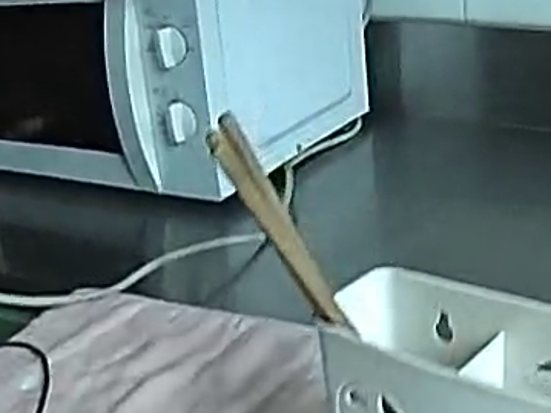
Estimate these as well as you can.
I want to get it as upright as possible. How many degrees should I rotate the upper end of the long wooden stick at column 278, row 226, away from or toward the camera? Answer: 0 degrees.
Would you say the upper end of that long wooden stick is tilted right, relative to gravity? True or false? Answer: False.
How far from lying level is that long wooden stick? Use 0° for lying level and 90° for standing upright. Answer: 68 degrees.
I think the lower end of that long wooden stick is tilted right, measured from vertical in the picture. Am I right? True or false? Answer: True.
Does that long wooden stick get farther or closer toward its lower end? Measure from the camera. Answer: Farther.
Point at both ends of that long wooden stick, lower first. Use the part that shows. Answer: column 343, row 332 and column 214, row 120
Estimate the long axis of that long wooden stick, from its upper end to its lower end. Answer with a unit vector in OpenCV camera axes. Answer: (0.49, 0.80, 0.35)
